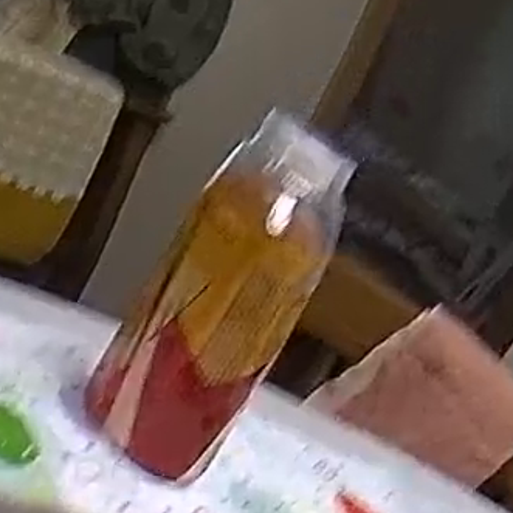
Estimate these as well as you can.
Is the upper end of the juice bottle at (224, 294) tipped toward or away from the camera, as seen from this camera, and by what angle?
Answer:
8° toward
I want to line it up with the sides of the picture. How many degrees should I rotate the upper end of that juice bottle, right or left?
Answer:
Turn it 31° left
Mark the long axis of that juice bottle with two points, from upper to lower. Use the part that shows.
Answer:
(317, 134) and (124, 454)
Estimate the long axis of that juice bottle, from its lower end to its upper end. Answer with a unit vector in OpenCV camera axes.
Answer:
[0.55, -0.83, -0.09]
